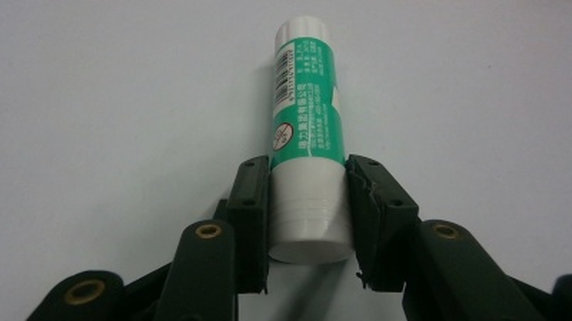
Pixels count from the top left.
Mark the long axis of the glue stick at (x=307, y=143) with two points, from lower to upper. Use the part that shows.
(x=313, y=263) and (x=301, y=16)
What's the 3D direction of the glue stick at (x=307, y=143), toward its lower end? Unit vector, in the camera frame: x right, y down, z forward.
[0.01, 0.86, -0.51]
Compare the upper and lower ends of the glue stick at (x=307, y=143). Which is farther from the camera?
The upper end.
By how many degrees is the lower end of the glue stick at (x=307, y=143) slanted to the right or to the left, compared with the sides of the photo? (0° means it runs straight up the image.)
To the right by 3°.
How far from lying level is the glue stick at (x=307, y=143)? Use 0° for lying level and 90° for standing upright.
1°.
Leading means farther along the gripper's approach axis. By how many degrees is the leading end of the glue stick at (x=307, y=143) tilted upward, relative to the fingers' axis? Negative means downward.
44
